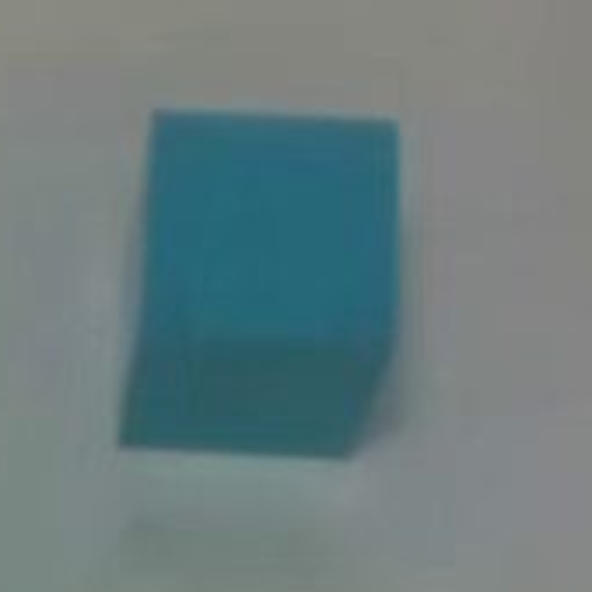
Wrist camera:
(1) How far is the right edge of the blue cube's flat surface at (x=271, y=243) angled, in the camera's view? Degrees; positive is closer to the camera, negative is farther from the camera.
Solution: -10
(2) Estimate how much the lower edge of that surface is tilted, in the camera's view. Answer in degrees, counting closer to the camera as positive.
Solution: 32
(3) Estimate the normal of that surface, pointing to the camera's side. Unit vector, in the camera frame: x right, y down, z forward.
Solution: (0.16, -0.50, -0.85)
